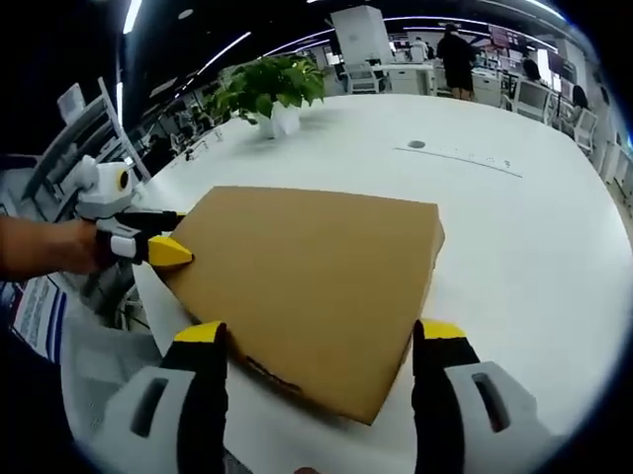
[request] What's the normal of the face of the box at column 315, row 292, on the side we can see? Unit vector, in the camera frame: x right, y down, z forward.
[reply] x=-0.31, y=-0.64, z=-0.71
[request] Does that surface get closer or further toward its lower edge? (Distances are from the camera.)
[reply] Closer
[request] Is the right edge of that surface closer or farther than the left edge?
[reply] Closer
